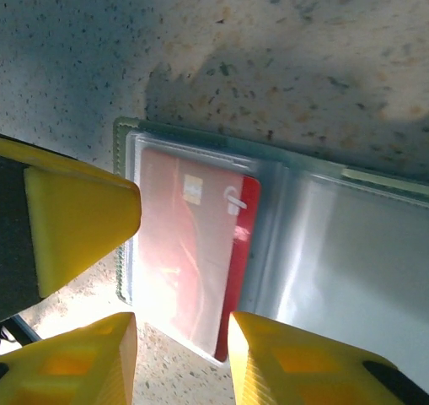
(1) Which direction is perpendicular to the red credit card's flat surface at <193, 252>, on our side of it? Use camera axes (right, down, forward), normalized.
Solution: (-0.53, 0.26, -0.81)
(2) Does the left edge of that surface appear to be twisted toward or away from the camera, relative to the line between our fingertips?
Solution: Away from the camera
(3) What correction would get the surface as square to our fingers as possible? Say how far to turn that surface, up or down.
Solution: Turn it down by 7 degrees
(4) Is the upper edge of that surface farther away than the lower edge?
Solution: Nope
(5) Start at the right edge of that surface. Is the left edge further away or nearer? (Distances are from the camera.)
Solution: Further away
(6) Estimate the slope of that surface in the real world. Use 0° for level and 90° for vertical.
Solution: 1 degree
